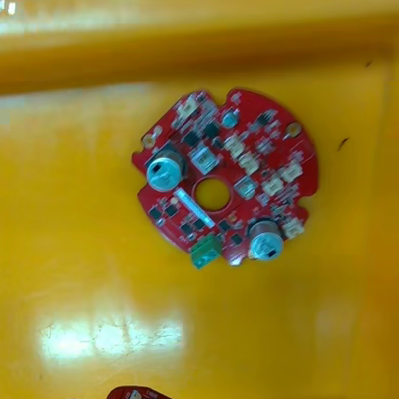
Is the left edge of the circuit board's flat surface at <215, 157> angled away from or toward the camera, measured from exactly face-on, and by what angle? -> Away by 2°
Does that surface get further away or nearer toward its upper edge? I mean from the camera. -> Nearer
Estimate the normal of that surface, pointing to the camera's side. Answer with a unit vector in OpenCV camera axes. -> x=-0.08, y=0.38, z=-0.92
